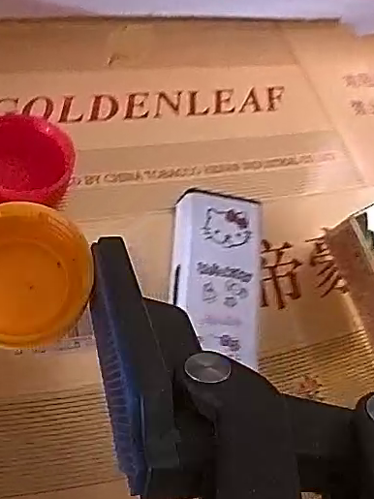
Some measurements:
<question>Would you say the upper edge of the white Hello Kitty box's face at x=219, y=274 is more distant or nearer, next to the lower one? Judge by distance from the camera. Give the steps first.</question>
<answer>Normal (right, down, forward): x=0.37, y=-0.33, z=-0.87
Result: More distant</answer>
